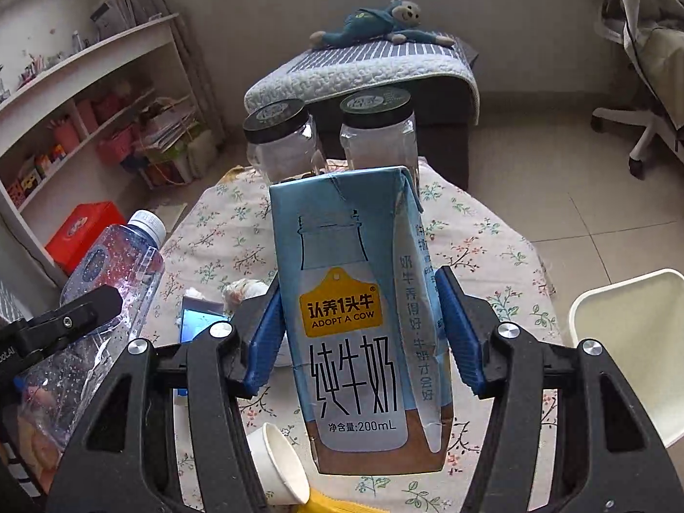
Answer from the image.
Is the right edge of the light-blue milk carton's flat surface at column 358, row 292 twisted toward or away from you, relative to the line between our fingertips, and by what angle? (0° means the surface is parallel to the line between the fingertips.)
2 degrees toward me

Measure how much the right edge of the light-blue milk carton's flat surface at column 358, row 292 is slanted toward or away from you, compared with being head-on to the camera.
4 degrees toward me

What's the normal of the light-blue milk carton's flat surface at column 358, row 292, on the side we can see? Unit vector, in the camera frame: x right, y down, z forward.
x=-0.12, y=0.05, z=-0.99

